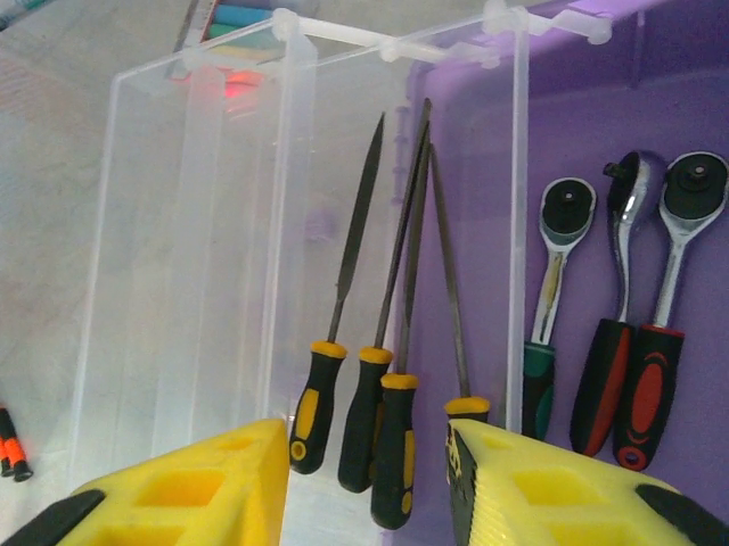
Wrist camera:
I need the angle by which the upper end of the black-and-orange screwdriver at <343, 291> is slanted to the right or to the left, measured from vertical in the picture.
13 deg to the right.
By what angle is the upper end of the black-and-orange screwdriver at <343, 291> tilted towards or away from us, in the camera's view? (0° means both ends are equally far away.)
5 deg away from us.
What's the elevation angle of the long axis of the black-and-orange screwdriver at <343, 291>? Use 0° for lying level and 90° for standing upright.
5 deg.
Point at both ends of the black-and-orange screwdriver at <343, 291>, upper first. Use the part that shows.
<383, 114> and <301, 473>
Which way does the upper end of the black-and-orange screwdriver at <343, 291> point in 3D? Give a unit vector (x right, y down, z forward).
[0.22, -0.97, 0.12]
